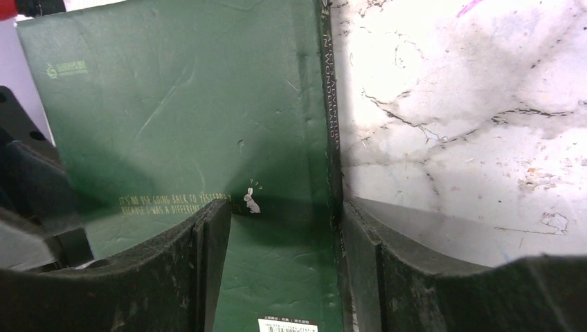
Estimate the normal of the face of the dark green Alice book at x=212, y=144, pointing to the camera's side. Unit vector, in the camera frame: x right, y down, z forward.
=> x=-0.22, y=0.28, z=-0.93
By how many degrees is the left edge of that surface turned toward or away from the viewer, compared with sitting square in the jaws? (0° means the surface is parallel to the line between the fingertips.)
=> 12° away
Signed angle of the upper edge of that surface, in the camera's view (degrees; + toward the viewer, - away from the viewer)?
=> 14
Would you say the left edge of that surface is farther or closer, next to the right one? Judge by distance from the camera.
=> Farther
